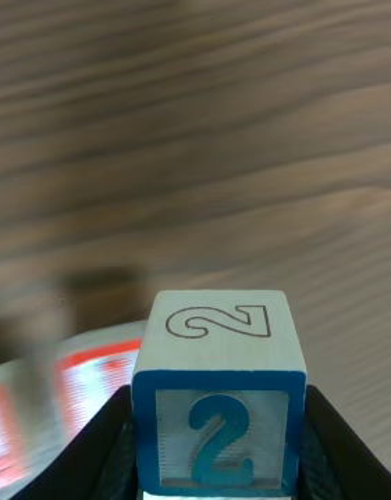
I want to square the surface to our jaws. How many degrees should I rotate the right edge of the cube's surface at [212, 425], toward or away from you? Turn it 1 degree away from me
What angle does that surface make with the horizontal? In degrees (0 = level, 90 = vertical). 20 degrees
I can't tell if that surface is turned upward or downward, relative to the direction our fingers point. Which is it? Upward
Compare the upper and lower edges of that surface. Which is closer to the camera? The upper edge
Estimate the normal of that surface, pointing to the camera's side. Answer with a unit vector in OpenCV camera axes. x=-0.05, y=0.27, z=-0.96
